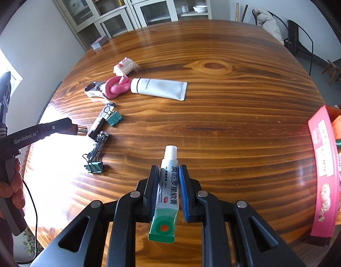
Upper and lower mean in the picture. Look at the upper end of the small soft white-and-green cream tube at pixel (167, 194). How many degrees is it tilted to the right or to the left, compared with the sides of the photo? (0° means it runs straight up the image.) right by 4°
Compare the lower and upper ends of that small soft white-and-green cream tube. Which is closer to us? lower
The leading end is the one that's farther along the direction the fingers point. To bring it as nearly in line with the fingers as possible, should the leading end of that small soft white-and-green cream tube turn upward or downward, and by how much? turn it down by 29°
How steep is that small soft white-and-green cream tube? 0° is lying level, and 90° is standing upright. 20°
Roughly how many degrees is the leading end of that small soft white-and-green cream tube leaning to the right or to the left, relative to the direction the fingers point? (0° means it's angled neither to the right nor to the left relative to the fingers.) right by 4°
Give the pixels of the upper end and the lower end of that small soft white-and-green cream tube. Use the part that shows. (170, 145) and (163, 242)
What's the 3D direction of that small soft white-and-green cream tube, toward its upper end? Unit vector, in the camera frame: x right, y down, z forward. [0.05, -0.68, 0.73]
